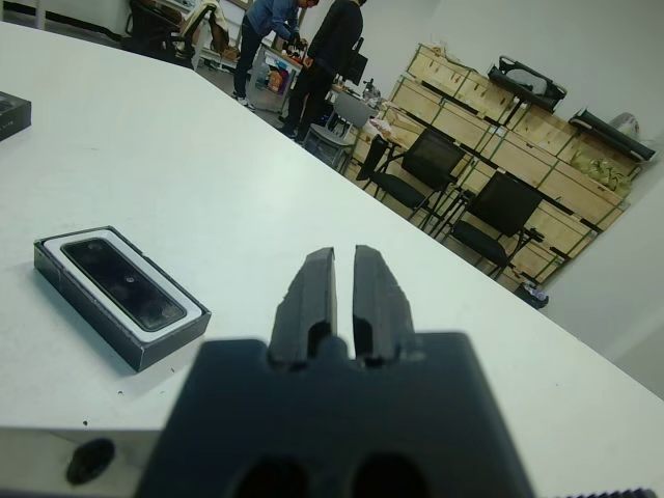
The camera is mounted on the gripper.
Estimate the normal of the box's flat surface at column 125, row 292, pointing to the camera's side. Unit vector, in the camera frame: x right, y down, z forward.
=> x=0.44, y=-0.78, z=-0.44
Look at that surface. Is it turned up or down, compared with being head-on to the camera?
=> Up
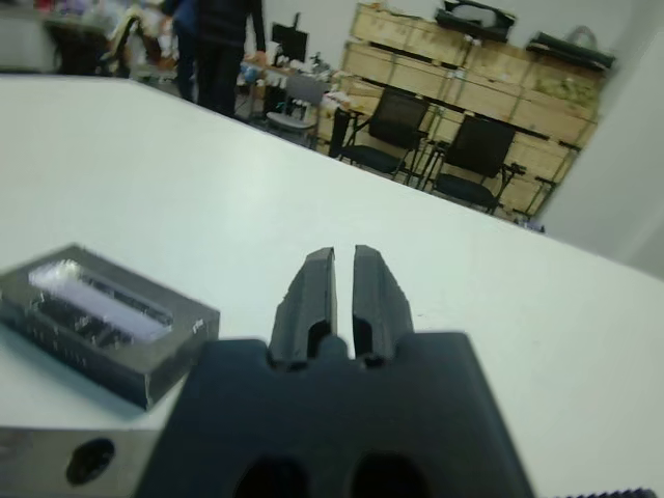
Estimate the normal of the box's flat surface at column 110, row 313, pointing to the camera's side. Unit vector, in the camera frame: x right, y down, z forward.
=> x=0.23, y=-0.84, z=-0.49
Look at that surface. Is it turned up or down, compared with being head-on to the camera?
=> Up
